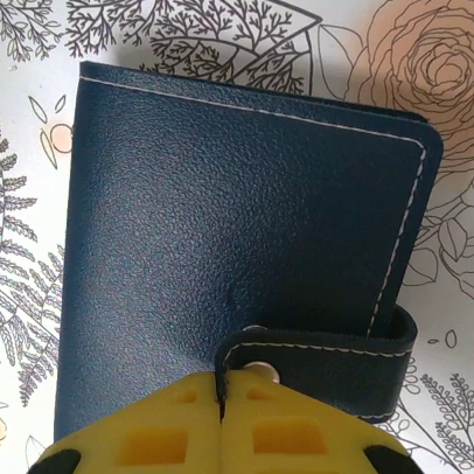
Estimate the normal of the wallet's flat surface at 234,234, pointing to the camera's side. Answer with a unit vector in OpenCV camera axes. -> [-0.19, 0.28, -0.94]
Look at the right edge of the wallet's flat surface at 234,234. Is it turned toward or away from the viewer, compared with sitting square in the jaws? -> toward the viewer
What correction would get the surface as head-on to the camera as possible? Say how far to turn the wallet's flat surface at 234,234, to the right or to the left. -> turn it 12 degrees to the right
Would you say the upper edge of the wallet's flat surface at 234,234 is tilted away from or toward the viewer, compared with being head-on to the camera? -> toward the viewer
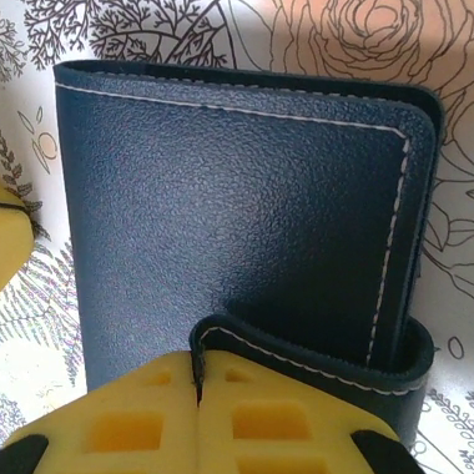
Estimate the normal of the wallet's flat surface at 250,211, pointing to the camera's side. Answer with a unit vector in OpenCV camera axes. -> [-0.45, 0.39, -0.80]
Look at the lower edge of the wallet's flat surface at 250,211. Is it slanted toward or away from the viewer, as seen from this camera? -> away from the viewer
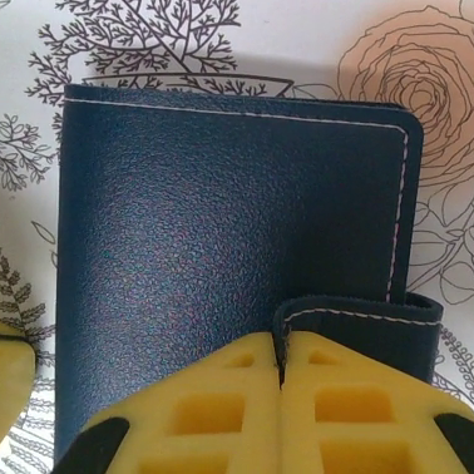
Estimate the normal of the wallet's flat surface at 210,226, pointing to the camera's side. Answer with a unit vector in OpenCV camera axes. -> [-0.24, 0.23, -0.94]
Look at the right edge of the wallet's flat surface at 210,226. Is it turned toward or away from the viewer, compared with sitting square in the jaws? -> toward the viewer
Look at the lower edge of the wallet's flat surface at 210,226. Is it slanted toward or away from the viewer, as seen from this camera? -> away from the viewer
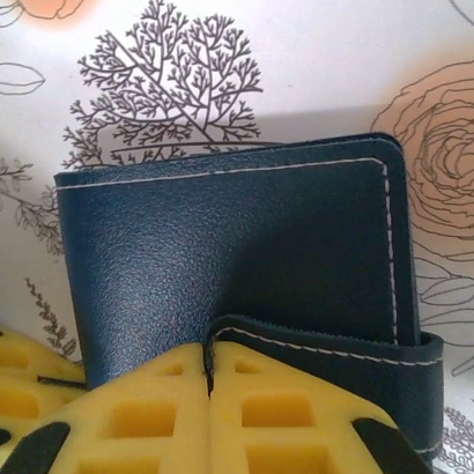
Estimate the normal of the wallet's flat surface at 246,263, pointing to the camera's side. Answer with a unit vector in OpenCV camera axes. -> [-0.28, 0.21, -0.93]
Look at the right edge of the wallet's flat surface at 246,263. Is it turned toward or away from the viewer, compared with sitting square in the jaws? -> toward the viewer
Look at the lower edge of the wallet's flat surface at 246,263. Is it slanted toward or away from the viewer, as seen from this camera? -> away from the viewer
